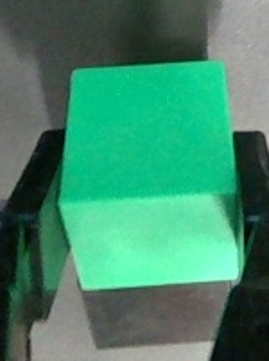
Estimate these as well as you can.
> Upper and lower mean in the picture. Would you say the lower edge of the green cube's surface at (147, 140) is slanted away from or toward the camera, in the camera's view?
Toward
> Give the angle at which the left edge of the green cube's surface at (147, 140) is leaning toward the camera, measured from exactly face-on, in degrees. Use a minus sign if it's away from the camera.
-3
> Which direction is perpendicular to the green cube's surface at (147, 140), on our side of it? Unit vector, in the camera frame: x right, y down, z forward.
(-0.05, -0.54, -0.84)
